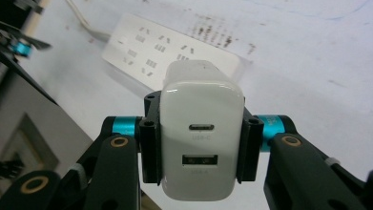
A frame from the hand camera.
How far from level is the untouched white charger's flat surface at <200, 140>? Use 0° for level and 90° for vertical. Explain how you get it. Normal (right, down, forward): [0.05, 0.34, -0.94]
Up: [-0.39, -0.17, -0.91]
Result: 39 degrees
